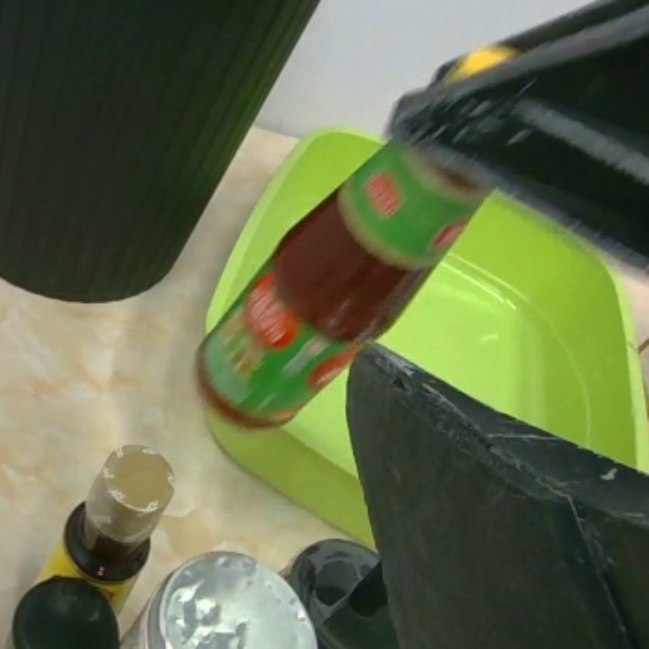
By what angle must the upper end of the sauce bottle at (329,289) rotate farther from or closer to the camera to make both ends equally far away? Turn it farther from the camera by 38°
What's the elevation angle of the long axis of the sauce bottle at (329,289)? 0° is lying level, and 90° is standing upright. 82°
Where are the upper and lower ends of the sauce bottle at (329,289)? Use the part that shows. (447,158) and (216,413)
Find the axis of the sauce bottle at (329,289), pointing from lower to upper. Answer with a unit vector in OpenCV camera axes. [0.53, -0.58, -0.62]
